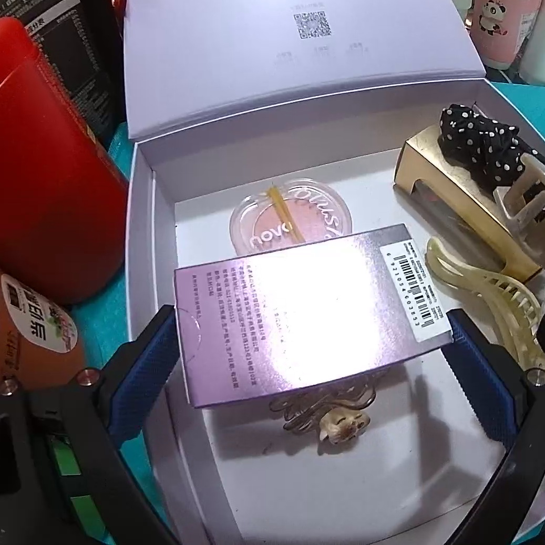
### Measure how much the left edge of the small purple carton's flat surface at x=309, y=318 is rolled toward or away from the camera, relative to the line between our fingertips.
2° toward the camera

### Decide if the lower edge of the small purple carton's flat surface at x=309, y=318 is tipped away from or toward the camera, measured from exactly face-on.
toward the camera

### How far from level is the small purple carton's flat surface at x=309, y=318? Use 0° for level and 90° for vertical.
4°

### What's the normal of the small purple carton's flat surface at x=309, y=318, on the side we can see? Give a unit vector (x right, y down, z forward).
x=-0.06, y=-0.36, z=-0.93

